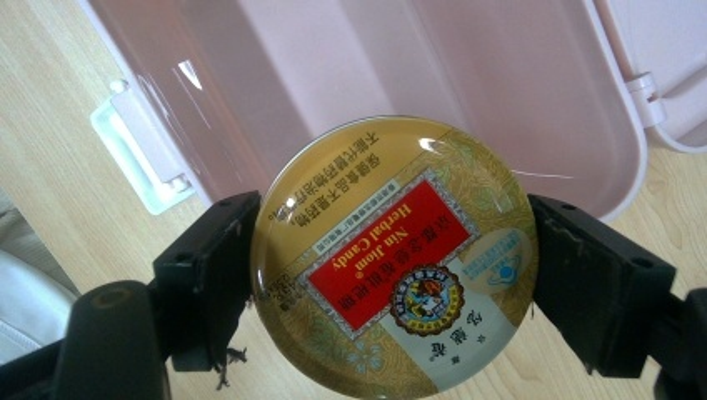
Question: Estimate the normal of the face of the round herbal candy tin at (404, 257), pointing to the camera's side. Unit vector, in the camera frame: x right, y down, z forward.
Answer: (0.04, 0.09, -1.00)

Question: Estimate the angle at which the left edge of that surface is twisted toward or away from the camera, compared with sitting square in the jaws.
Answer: toward by 2 deg

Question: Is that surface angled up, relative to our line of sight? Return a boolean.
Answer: false

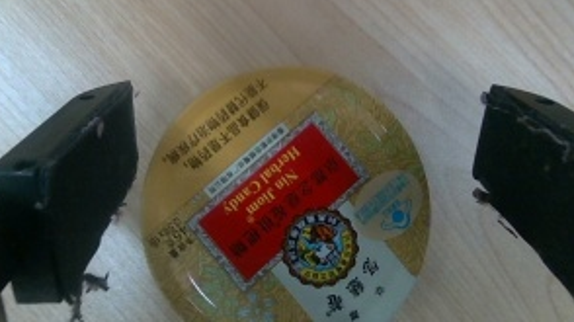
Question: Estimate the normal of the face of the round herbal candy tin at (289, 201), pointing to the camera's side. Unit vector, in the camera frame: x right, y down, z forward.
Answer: (0.11, 0.05, -0.99)

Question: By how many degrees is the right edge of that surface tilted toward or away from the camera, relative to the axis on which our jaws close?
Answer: away by 3 deg

